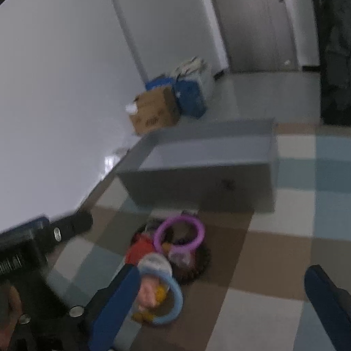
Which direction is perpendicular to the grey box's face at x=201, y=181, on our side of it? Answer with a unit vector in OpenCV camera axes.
[-0.39, 0.64, -0.67]

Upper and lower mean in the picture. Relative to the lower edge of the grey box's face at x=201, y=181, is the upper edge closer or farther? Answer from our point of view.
closer

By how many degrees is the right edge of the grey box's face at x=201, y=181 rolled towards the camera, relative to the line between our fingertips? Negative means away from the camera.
14

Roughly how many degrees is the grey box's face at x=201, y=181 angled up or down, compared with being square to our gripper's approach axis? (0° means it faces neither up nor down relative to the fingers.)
down by 34°

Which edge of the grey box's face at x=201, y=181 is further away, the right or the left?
the left edge

